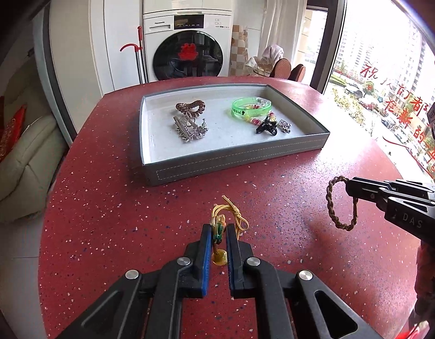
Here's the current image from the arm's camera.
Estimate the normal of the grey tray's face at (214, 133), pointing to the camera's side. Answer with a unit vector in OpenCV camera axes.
[0.04, -0.67, -0.74]
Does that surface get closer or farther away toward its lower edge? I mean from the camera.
Closer
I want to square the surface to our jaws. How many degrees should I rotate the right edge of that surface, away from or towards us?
Turn it towards us by 2°
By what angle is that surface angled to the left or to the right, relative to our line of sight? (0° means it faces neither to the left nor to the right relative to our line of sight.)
Right by 2°
